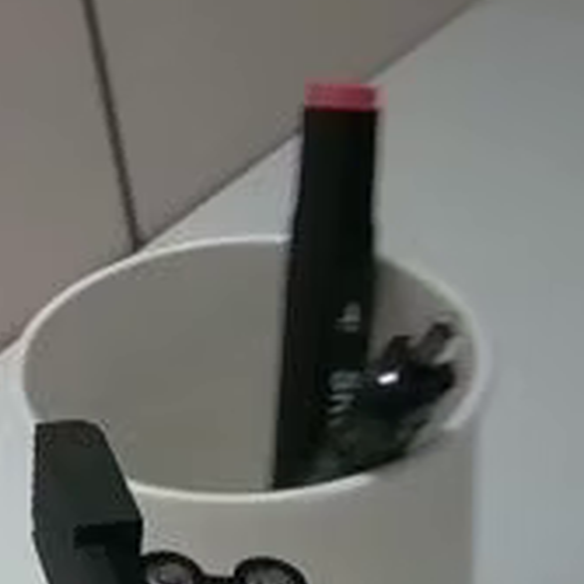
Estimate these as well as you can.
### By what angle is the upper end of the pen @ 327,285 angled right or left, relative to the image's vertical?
Right by 7 deg.

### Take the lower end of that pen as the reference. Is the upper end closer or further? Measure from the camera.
Closer.

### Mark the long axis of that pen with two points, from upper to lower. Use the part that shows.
352,83 and 301,493

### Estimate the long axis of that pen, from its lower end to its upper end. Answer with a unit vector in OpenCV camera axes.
x=0.14, y=-0.97, z=-0.18

